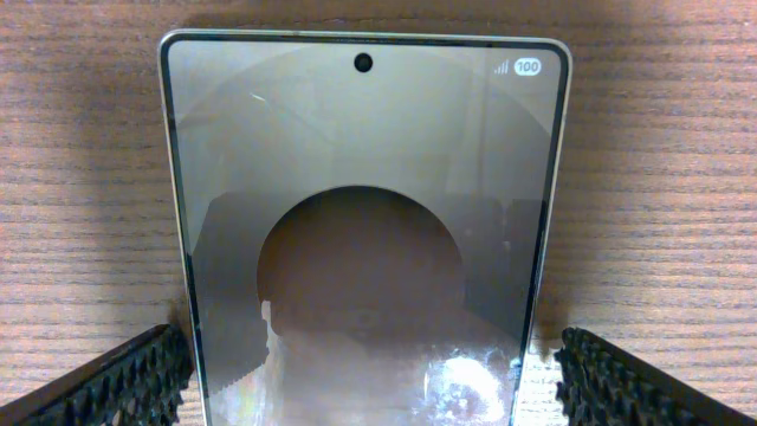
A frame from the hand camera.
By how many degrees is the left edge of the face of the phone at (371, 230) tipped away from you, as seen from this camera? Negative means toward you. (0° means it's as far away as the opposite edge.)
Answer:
-1
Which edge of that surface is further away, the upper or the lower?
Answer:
lower
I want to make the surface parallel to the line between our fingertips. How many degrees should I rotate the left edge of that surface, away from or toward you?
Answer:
turn it 2 degrees away from me
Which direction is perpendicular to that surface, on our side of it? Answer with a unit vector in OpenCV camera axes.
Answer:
(0.03, 0.31, -0.95)
